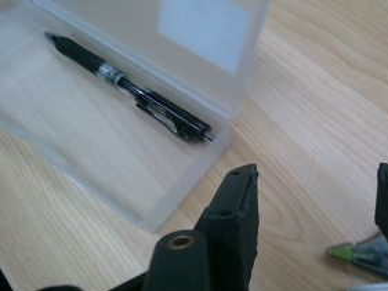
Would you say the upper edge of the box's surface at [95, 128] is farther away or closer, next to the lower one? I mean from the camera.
farther away
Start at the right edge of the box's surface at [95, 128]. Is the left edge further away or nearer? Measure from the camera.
further away
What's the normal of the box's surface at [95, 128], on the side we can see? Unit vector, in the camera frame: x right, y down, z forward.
x=-0.25, y=-0.46, z=-0.85
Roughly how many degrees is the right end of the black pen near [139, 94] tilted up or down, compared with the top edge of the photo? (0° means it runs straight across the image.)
down by 34°
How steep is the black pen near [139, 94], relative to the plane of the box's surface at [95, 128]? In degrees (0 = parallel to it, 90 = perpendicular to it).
3°
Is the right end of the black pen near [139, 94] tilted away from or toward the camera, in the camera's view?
toward
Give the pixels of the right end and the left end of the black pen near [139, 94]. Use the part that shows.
[210, 142] and [46, 32]
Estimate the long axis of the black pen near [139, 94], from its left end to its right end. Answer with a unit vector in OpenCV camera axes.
x=0.74, y=0.52, z=-0.43
